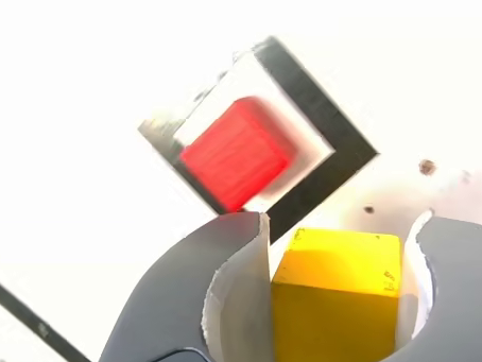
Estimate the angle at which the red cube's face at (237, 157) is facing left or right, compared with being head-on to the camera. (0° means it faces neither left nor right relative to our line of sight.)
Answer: 14° left
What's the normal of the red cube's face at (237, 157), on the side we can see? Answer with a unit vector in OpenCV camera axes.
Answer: [-0.23, 0.22, -0.95]
